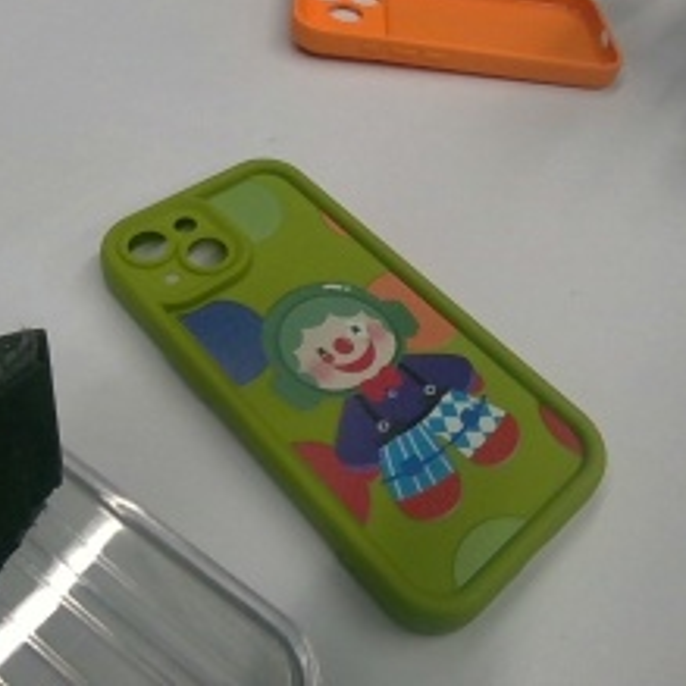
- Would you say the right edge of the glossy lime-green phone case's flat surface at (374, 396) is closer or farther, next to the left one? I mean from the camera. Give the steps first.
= Normal (right, down, forward): (0.12, -0.58, -0.81)
Result: Farther
